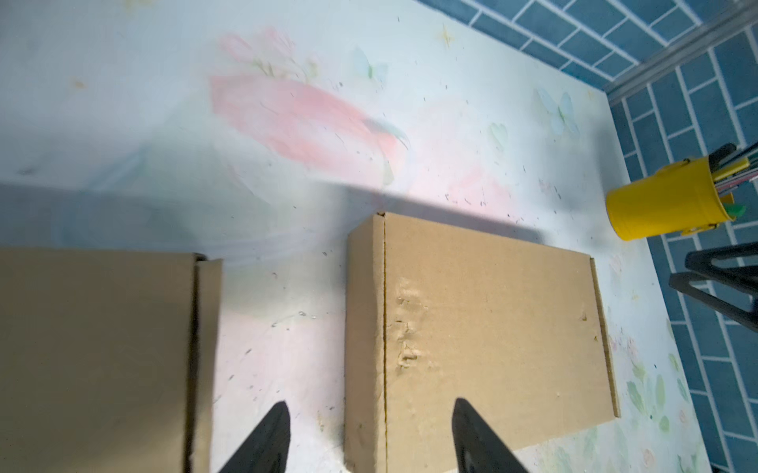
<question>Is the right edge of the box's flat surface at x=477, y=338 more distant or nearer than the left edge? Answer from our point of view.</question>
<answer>more distant</answer>
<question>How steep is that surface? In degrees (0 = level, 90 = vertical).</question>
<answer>1°</answer>
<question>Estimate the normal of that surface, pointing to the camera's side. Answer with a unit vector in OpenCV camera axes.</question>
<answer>[0.47, -0.25, -0.85]</answer>
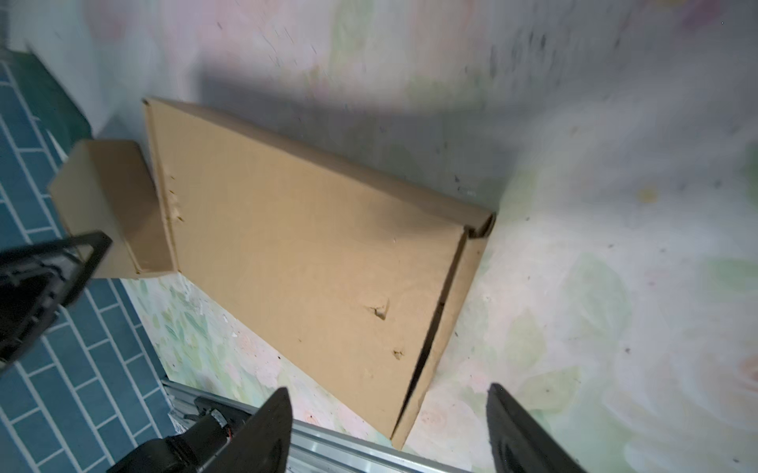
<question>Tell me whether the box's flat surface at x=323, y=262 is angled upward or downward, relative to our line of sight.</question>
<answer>down</answer>
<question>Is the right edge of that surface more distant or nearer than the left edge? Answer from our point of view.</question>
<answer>nearer</answer>
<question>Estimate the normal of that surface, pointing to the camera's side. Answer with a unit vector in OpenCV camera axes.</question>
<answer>[-0.52, 0.29, -0.81]</answer>
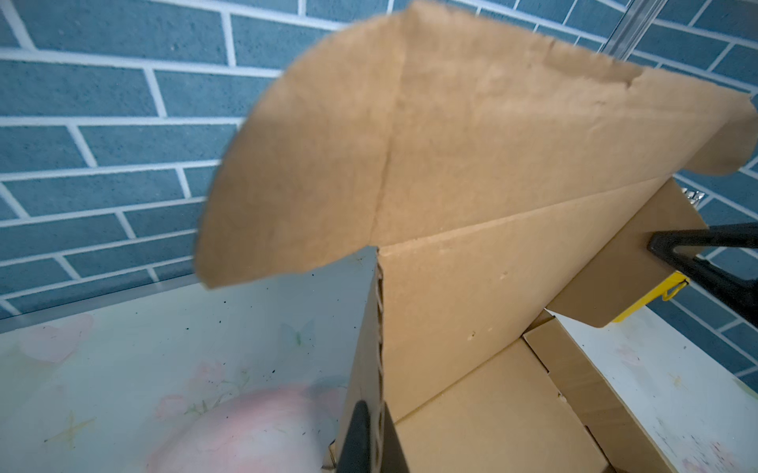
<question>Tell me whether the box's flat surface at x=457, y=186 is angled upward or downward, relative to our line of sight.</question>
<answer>down</answer>
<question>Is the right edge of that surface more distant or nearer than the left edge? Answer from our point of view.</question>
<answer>more distant</answer>
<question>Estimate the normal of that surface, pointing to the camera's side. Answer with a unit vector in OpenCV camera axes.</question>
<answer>[0.47, 0.63, -0.62]</answer>
